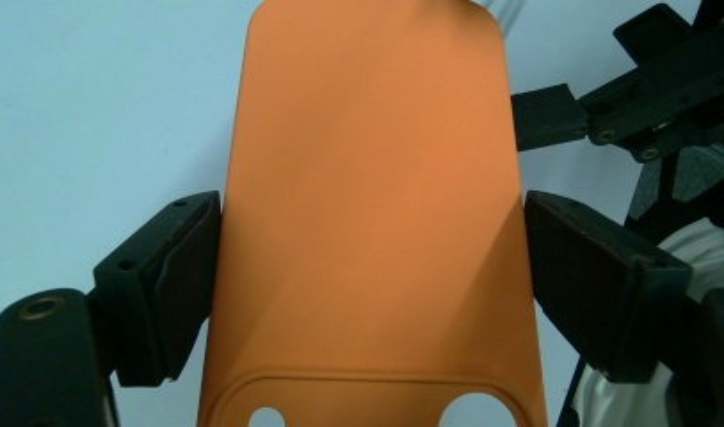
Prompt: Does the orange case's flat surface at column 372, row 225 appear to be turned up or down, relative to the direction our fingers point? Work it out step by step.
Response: Normal (right, down, forward): x=0.08, y=-0.24, z=-0.97
Fingers: x=-0.04, y=-0.30, z=0.95
Result: up

